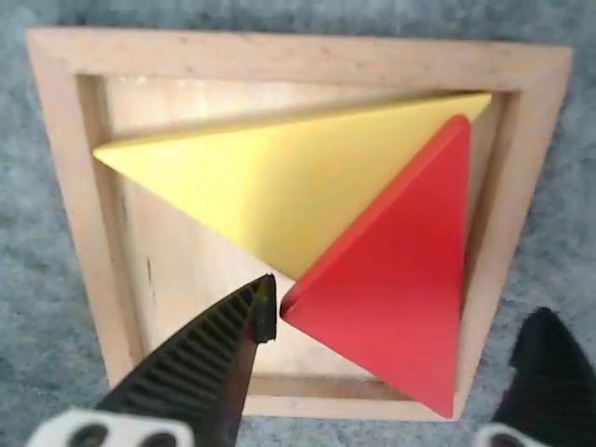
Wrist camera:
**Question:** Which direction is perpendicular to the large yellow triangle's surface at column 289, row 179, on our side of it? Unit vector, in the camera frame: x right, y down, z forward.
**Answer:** x=-0.02, y=0.46, z=-0.89

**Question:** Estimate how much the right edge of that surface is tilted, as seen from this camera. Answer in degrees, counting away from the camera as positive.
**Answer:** -3

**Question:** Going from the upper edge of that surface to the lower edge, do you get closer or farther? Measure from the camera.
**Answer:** farther

